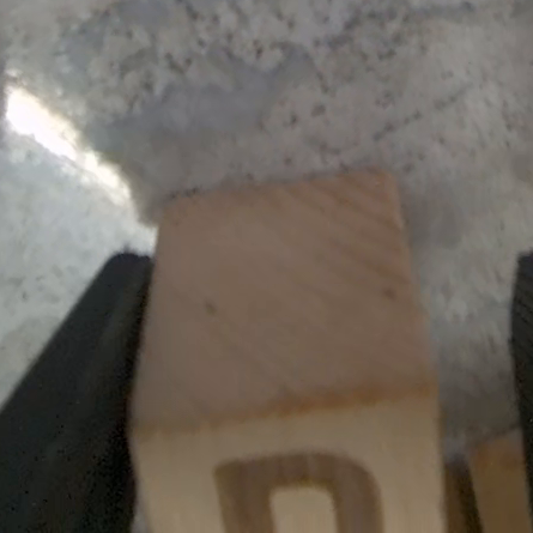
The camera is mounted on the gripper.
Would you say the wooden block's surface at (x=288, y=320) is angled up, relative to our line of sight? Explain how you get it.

Normal (right, down, forward): [-0.07, -0.73, -0.68]
Result: Yes

